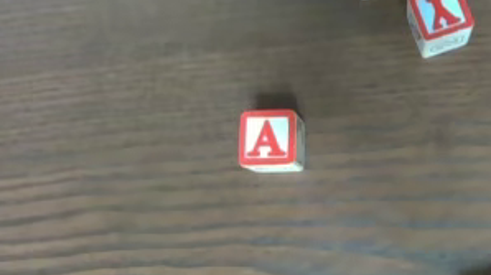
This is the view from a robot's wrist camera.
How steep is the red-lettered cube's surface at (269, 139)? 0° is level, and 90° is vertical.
0 deg

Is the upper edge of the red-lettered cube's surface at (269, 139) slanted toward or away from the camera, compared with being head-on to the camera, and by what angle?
away by 10 deg

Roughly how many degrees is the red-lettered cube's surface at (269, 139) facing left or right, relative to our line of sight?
left by 14 deg

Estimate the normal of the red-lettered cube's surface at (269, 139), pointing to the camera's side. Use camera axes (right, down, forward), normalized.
x=-0.27, y=-0.18, z=-0.95

